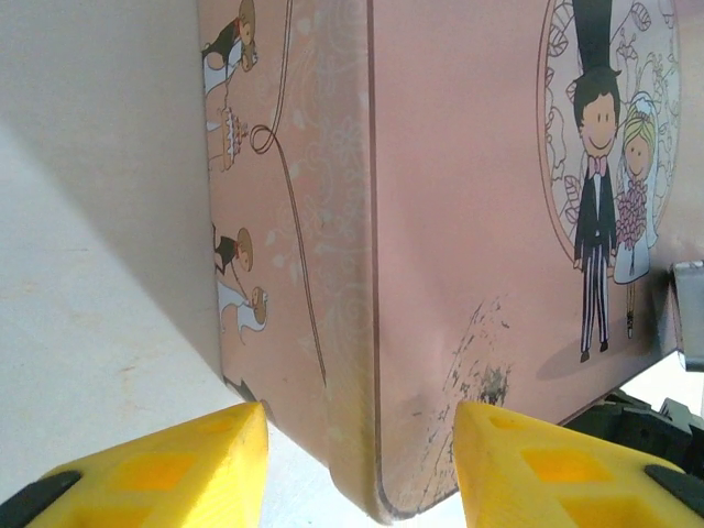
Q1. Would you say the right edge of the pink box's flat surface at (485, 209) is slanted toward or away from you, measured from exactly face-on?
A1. Away

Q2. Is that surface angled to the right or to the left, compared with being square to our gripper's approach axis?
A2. Right

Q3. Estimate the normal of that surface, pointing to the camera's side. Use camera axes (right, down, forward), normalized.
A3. [0.62, 0.07, -0.78]

